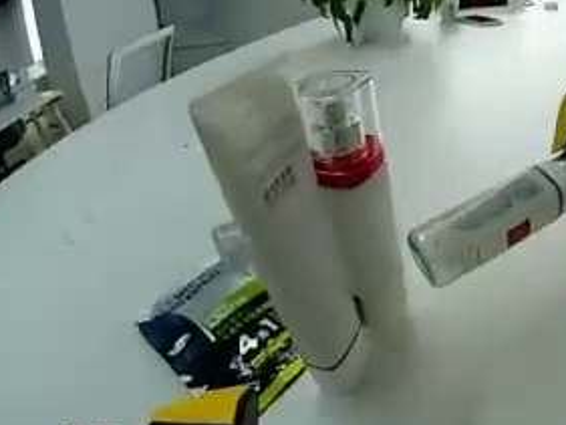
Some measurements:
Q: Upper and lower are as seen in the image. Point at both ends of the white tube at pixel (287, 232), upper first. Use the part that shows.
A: (240, 76) and (350, 383)
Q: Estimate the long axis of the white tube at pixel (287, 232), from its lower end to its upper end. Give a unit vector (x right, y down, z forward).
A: [-0.29, -0.83, -0.47]
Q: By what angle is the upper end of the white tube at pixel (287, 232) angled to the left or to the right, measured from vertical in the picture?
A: 20° to the left
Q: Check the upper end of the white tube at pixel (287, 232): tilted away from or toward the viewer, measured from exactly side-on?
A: toward the viewer
